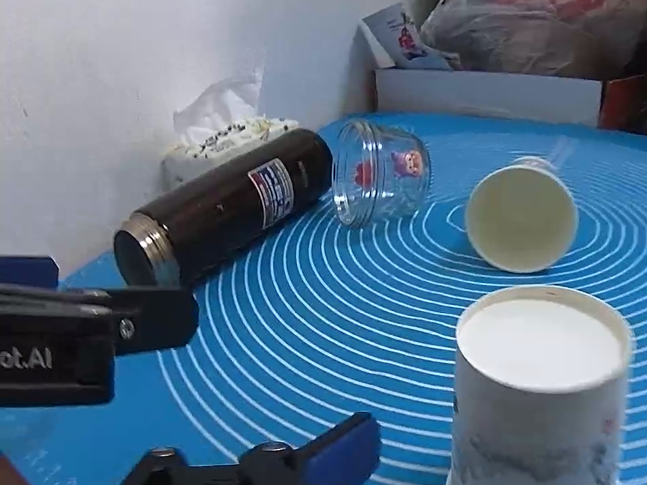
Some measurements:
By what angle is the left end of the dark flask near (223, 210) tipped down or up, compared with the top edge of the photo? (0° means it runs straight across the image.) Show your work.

Ends: left (122, 276); right (330, 153)
Result: 30 degrees down

